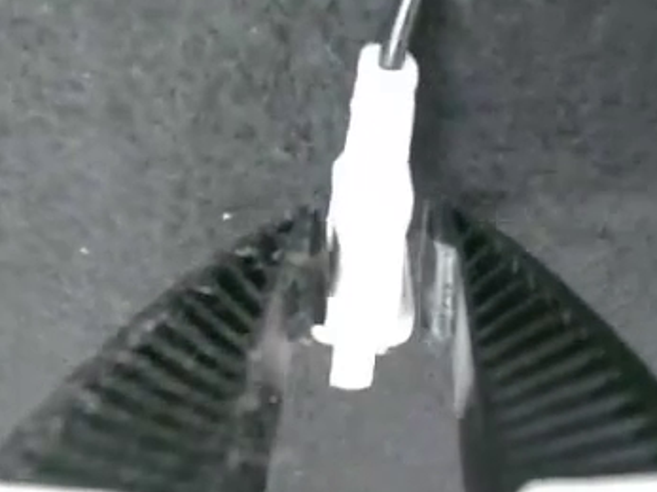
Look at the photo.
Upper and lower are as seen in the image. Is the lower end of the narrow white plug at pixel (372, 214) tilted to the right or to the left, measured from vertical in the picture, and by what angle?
5 degrees to the left
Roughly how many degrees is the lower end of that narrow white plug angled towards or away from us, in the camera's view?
28 degrees away from us
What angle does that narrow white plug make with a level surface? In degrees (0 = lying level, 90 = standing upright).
17 degrees
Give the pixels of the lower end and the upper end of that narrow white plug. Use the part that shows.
(357, 390) and (385, 46)
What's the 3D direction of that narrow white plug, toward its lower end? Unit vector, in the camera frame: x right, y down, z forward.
[-0.05, 0.87, 0.49]
